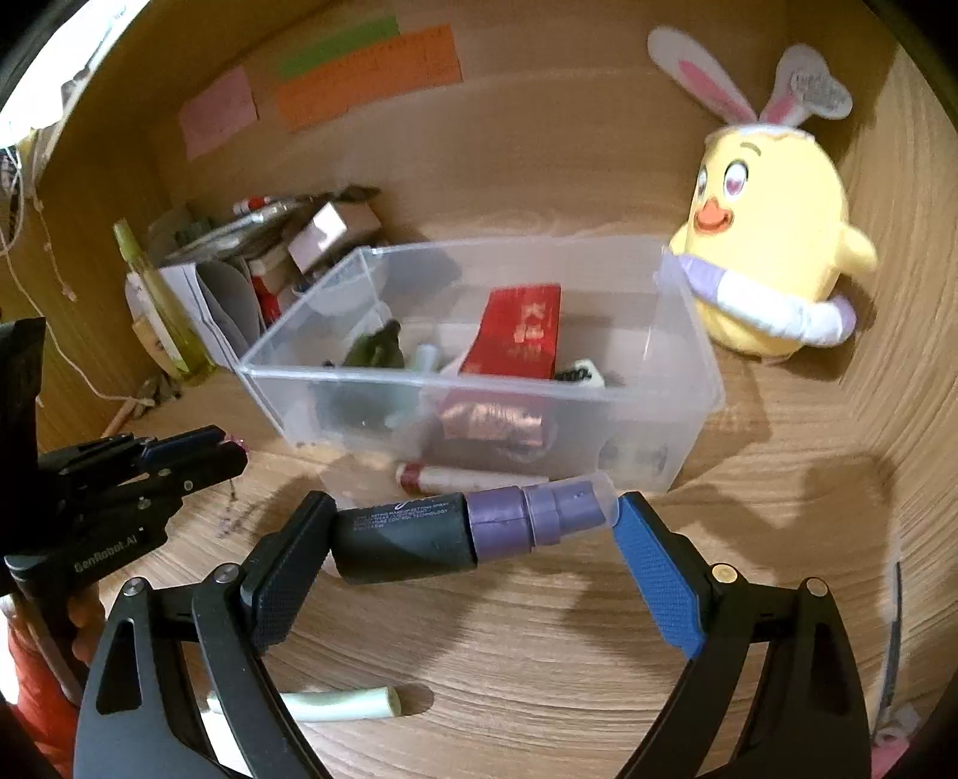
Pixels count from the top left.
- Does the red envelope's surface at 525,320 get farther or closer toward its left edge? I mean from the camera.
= Farther
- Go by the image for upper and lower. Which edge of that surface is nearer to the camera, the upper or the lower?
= Lower
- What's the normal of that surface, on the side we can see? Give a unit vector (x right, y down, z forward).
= (-0.32, -0.59, -0.74)
